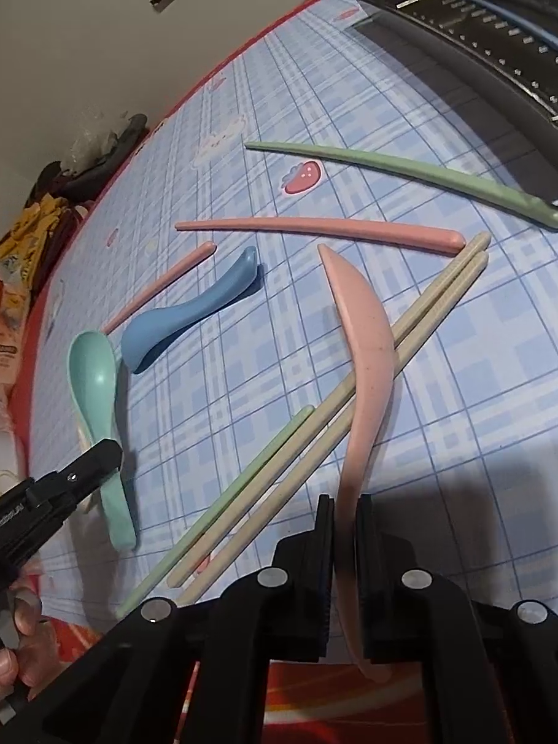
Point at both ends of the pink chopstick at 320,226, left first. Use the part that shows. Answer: 175,226 and 464,245
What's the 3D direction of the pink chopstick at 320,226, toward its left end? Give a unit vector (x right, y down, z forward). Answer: [-0.65, -0.30, 0.70]
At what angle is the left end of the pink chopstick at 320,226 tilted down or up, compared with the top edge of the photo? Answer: 4 deg up
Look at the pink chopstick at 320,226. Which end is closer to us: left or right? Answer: right
